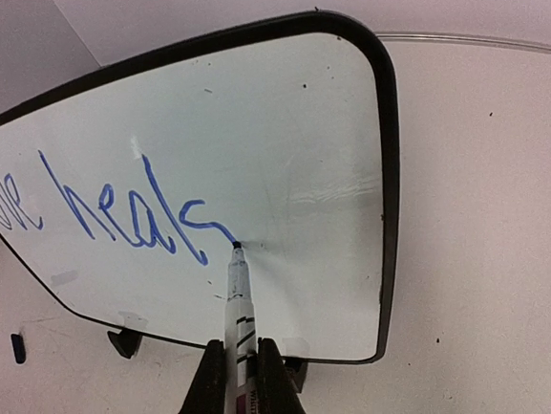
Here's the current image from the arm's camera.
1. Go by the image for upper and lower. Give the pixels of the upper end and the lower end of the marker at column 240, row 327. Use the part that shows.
column 237, row 241 and column 243, row 413
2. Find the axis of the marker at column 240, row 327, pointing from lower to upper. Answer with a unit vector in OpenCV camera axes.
(-0.12, -0.49, 0.86)
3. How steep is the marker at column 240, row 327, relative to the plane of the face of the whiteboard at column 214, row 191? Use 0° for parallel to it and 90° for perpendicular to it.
67 degrees
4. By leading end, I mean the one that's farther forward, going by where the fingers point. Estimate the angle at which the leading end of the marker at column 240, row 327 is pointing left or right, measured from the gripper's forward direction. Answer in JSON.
{"direction": "left", "degrees": 2}
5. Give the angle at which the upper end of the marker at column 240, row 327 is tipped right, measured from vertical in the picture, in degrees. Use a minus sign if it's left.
-2
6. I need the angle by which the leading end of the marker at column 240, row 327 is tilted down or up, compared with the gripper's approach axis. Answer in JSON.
{"direction": "down", "degrees": 1}
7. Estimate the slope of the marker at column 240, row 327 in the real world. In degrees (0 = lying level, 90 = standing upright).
25 degrees
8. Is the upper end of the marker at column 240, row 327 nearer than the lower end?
No
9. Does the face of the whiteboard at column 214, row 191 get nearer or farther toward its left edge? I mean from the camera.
Farther
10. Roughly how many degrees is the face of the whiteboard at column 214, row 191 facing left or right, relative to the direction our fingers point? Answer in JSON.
{"direction": "left", "degrees": 17}
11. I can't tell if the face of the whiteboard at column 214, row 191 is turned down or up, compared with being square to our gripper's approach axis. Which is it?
Down
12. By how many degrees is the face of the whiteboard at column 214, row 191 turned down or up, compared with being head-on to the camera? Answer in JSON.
{"direction": "down", "degrees": 43}
